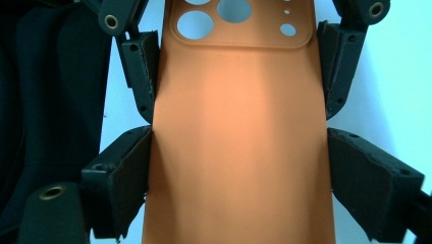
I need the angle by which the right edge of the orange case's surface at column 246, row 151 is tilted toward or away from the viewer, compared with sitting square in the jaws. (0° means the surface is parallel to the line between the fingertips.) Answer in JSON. {"direction": "none", "degrees": 0}
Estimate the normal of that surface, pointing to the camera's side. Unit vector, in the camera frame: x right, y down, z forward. (0.01, -0.18, -0.98)
